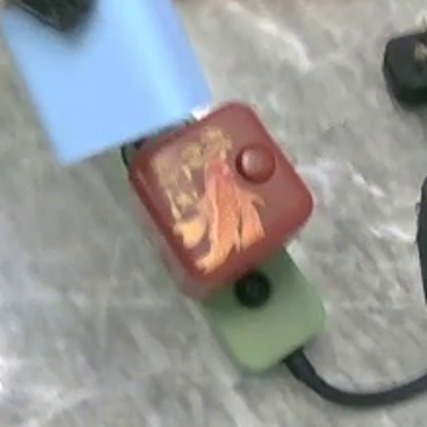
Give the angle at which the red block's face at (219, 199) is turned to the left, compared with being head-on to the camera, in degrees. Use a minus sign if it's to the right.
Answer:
-4
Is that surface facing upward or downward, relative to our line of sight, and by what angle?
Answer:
upward by 16°
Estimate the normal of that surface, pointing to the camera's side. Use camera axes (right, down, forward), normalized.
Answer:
[0.07, -0.25, -0.97]
